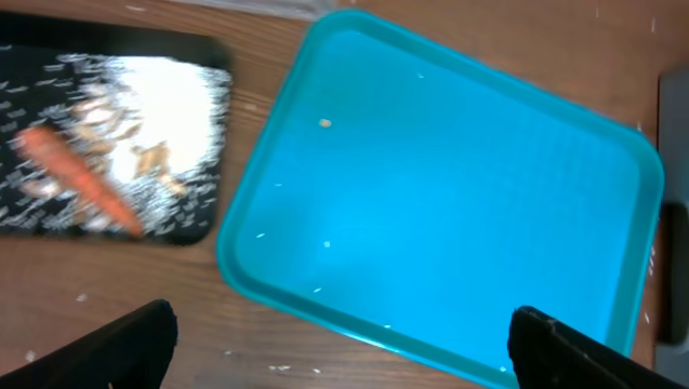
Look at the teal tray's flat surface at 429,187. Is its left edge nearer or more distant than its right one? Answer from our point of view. Nearer
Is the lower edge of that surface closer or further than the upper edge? Closer
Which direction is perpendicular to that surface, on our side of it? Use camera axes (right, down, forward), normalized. [0.13, -0.14, -0.98]
